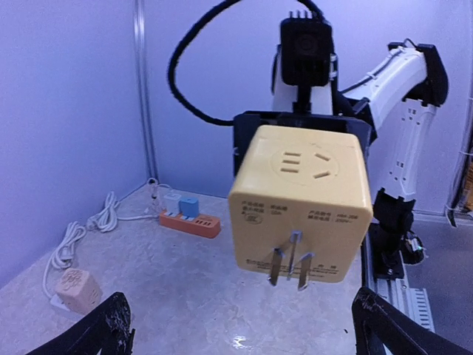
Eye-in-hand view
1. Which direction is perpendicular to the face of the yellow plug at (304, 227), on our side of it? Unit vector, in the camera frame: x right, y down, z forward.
x=-0.27, y=0.49, z=-0.83
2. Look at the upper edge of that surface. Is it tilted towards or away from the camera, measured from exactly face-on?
Towards the camera
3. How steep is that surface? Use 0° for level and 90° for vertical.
84°
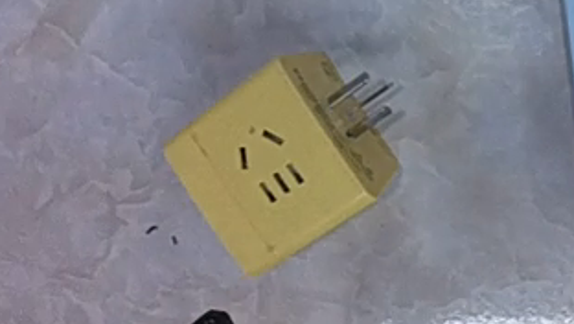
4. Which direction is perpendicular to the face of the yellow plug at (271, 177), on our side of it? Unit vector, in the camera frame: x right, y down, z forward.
x=-0.31, y=0.19, z=-0.93
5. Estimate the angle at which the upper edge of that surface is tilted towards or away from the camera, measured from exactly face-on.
Towards the camera by 13°
